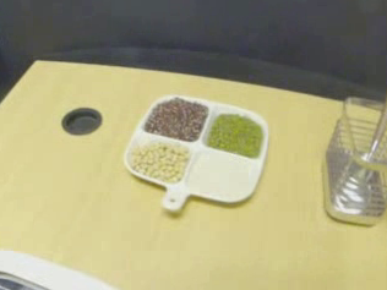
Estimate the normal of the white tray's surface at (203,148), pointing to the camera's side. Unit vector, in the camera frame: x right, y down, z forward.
x=0.06, y=-0.70, z=-0.72

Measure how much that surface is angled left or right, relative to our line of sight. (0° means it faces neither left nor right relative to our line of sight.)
6 degrees right

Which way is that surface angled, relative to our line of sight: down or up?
Up

